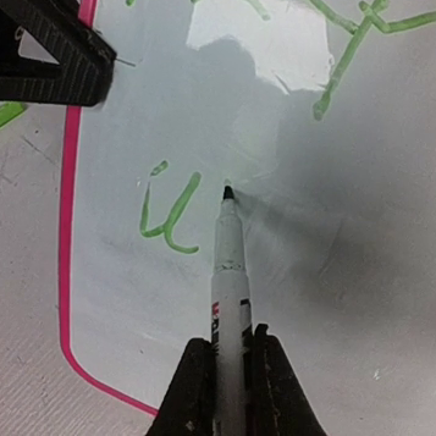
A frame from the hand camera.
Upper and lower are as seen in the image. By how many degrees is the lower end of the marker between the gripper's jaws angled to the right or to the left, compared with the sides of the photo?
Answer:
To the right by 1°
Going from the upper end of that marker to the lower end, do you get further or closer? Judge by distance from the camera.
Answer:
Closer
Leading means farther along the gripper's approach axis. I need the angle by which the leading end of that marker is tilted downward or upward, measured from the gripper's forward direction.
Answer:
Upward by 3°
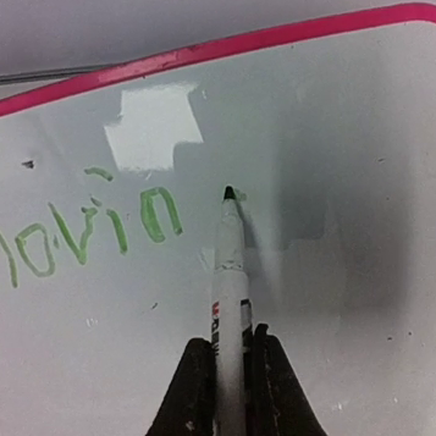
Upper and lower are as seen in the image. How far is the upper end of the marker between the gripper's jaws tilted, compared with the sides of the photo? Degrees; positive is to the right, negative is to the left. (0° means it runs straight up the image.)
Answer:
-1
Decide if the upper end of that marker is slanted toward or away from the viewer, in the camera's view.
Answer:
Away from the viewer
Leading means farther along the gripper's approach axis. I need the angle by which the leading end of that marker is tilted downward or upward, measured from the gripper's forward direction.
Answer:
Downward by 3°
